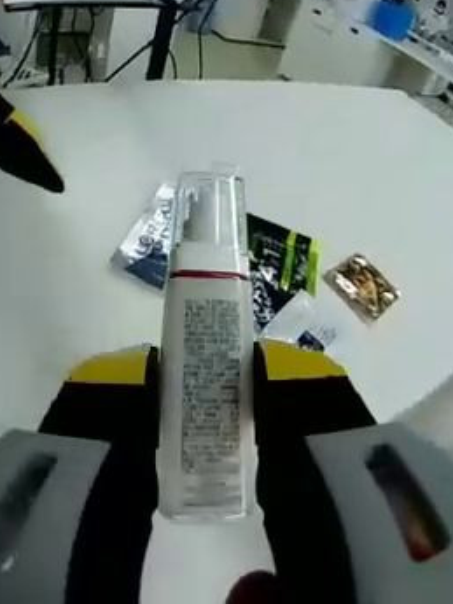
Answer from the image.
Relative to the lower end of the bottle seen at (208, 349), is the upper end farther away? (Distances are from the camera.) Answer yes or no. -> Yes
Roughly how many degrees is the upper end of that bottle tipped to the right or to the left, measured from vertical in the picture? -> To the right by 3°
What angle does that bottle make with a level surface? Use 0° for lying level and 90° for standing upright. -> 19°
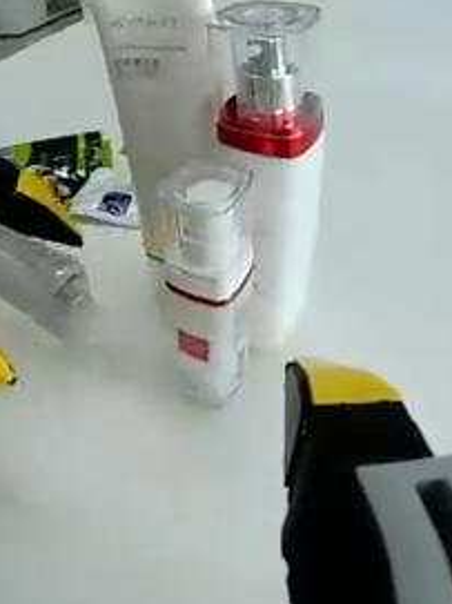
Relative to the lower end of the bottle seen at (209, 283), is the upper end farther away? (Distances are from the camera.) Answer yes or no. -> No
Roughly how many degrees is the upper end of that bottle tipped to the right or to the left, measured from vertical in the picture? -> To the left by 3°
